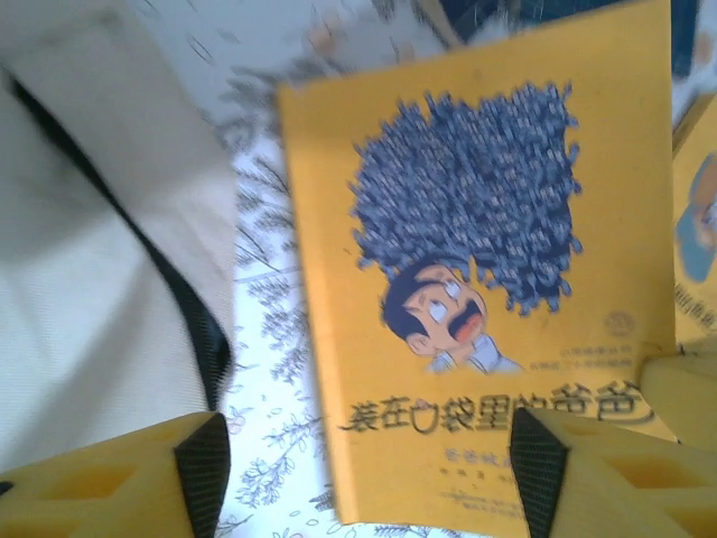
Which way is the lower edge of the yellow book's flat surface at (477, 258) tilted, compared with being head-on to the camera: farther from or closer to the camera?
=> Farther
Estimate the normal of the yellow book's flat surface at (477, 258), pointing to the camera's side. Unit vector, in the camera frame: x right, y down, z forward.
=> [-0.35, 0.17, -0.92]
